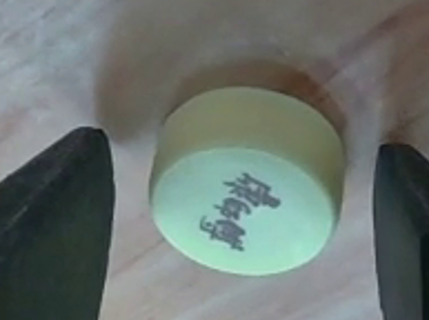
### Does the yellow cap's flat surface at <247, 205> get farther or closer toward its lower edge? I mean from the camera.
Farther

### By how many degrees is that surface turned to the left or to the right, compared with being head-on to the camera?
Left by 11 degrees

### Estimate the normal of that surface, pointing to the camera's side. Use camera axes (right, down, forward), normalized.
x=-0.16, y=0.67, z=-0.72

